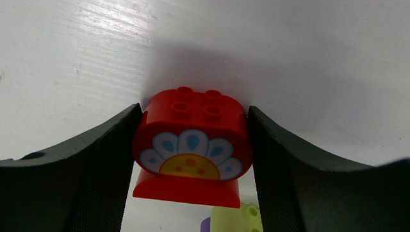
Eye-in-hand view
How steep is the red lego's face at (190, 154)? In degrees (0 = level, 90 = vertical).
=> 3 deg
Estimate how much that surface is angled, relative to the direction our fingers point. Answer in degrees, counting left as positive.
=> 2
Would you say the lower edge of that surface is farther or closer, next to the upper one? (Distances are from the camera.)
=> farther
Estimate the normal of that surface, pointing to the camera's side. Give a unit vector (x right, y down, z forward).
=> x=-0.04, y=0.61, z=-0.79
